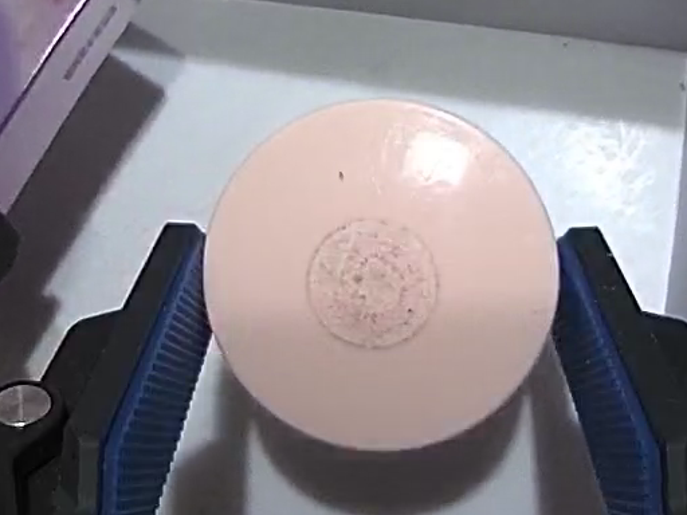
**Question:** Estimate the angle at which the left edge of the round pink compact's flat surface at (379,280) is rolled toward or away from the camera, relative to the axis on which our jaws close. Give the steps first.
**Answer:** Normal (right, down, forward): [-0.19, -0.02, -0.98]
Line between the fingertips: [1.00, 0.01, -0.04]
Result: 8° away

